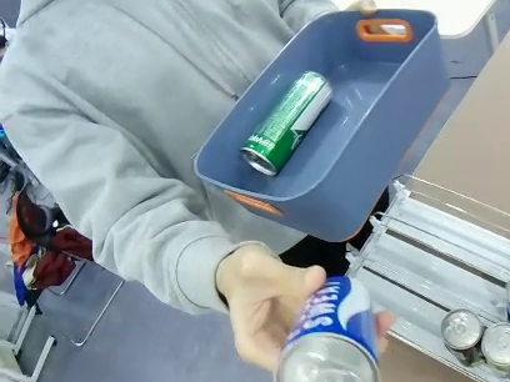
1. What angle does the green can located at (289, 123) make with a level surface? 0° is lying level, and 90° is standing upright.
1°
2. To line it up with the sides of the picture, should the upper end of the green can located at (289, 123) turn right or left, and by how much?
Turn it left by 35°
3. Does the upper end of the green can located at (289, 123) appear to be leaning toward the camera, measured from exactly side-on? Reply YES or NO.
NO
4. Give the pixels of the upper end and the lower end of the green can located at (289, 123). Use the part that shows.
(323, 76) and (256, 170)
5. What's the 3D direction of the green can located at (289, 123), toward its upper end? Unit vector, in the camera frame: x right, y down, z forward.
x=0.52, y=-0.83, z=0.21
